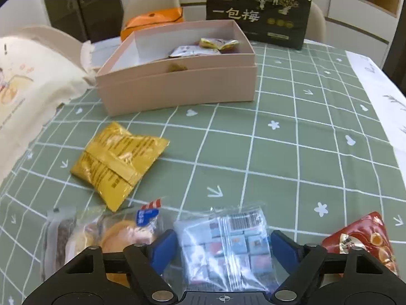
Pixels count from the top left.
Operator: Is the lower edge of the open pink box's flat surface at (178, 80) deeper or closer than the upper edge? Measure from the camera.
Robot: Deeper.
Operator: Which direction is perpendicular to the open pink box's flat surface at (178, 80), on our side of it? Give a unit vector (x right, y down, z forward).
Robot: [0.04, 0.71, -0.70]
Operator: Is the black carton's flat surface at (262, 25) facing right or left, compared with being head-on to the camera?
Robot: Left.
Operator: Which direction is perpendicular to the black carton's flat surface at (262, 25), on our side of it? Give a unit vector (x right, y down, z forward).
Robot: [-0.42, 0.55, -0.73]
